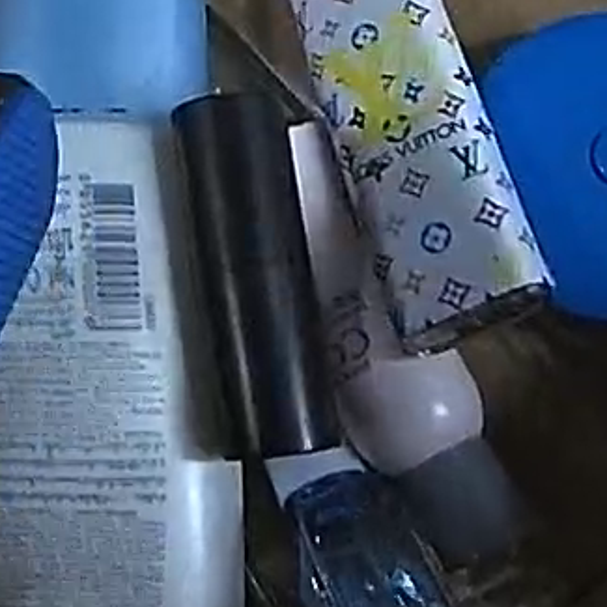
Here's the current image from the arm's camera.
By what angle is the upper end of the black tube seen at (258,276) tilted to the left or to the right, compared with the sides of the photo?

left by 11 degrees

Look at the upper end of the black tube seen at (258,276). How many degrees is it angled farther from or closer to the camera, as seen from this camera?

farther by 7 degrees

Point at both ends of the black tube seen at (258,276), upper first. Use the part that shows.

(224,89) and (295,460)

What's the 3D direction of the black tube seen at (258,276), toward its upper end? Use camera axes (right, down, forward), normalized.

(-0.18, -0.98, 0.09)

